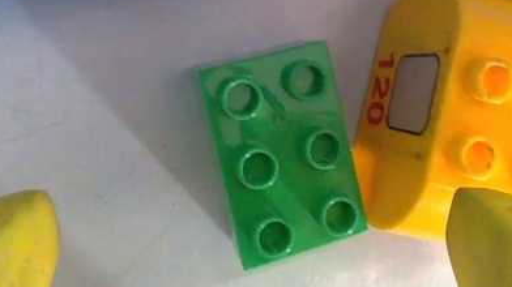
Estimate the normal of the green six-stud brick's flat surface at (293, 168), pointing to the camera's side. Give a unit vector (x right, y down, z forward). (0.14, 0.18, -0.97)
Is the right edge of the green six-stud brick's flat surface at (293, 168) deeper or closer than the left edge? deeper
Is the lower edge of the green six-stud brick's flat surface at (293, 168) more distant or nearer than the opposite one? more distant
